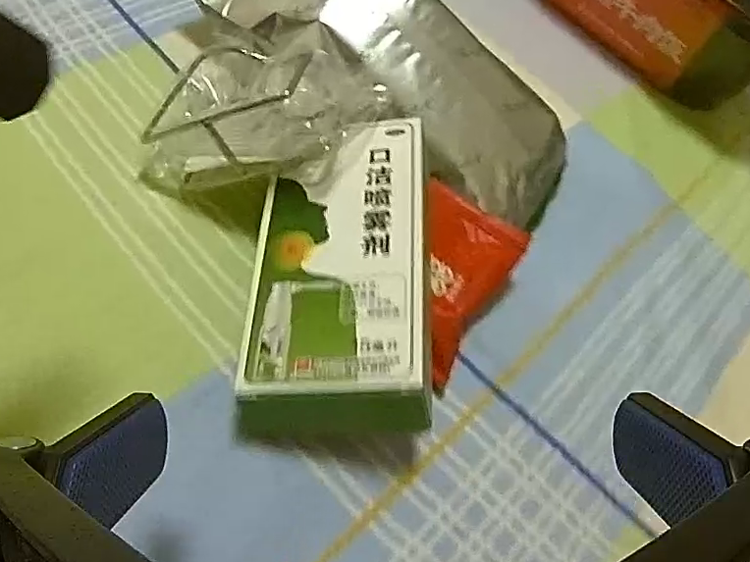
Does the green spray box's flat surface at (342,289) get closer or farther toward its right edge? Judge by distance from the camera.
closer
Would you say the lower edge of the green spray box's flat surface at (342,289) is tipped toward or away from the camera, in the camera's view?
toward the camera
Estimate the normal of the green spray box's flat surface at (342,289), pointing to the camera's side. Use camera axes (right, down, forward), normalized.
[-0.15, -0.59, -0.80]
